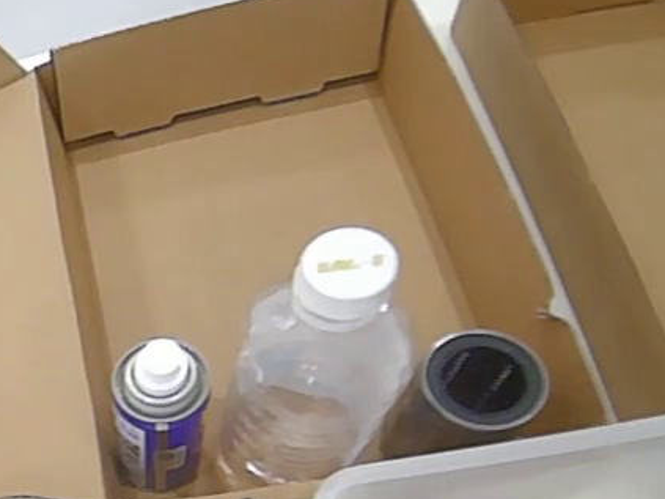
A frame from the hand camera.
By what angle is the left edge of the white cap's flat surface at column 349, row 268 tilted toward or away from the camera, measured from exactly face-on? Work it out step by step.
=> Normal (right, down, forward): [0.11, -0.51, -0.85]
Result: 8 degrees toward the camera
